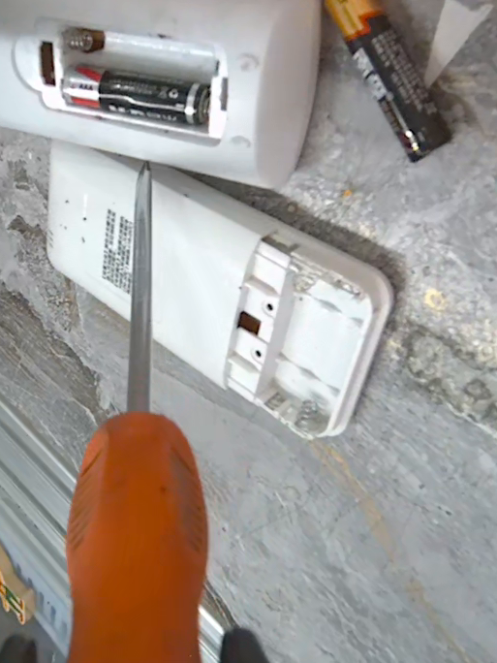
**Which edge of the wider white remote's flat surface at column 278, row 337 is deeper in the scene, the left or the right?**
Left

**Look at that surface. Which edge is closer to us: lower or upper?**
Upper

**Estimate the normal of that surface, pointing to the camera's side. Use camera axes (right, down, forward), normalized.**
[-0.43, 0.44, -0.79]

